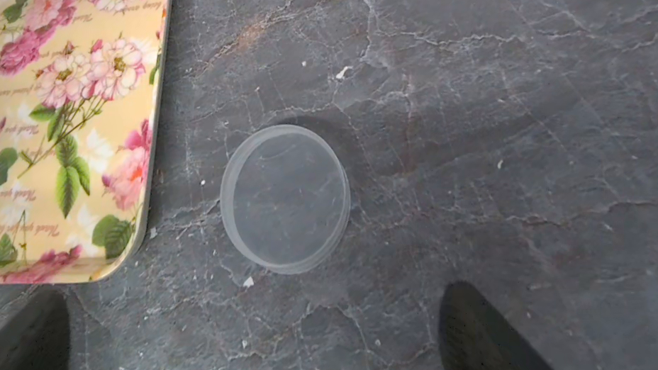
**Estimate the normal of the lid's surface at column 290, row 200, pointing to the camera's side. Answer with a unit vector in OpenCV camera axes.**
x=-0.11, y=-0.24, z=-0.96

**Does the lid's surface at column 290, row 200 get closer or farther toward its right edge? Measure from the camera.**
Closer.

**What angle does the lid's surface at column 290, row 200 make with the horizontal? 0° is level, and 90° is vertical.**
7°.

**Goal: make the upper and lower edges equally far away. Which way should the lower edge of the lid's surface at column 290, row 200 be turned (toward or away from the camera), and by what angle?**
Turn it away from the camera by 13°.

